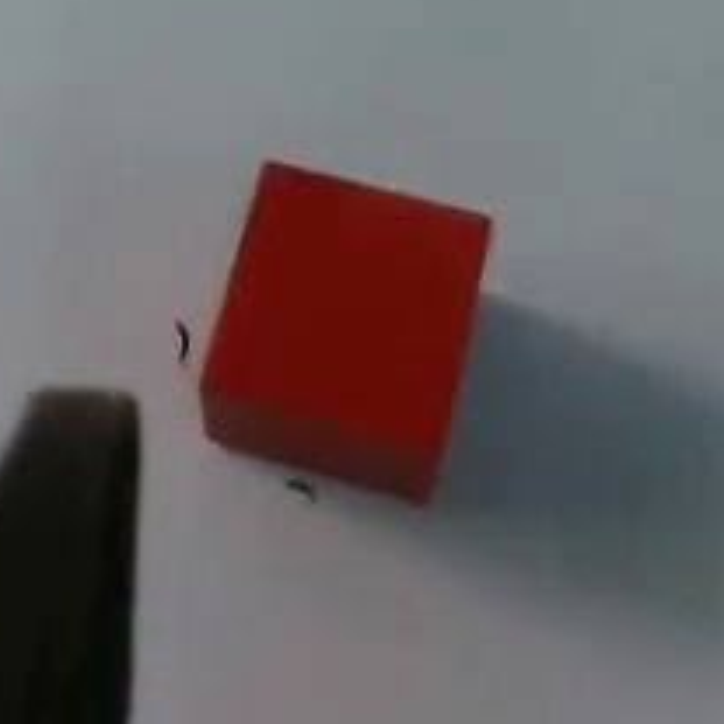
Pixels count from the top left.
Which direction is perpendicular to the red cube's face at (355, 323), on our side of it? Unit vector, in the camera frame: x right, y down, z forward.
(0.01, -0.28, -0.96)
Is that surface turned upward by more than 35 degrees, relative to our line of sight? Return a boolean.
false
